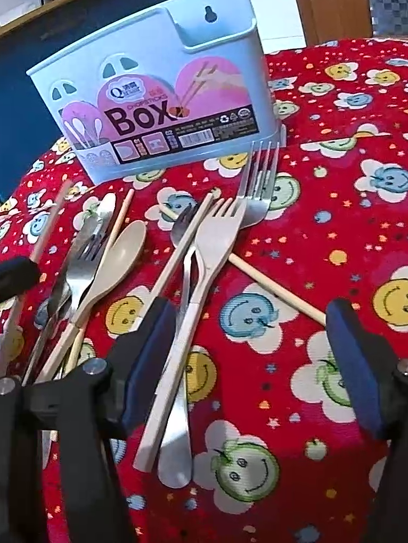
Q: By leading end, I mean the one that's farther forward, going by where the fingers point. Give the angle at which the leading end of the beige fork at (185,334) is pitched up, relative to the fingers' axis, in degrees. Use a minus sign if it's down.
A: 36
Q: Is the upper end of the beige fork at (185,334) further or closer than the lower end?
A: further
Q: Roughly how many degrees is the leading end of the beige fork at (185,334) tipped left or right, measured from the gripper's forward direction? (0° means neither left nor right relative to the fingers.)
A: 15 degrees right
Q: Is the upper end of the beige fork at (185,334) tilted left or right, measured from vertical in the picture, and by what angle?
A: 18 degrees right
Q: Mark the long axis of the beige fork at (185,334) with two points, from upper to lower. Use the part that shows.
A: (232,196) and (143,471)
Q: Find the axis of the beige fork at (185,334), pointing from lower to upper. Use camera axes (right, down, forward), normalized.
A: [0.29, -0.84, 0.46]
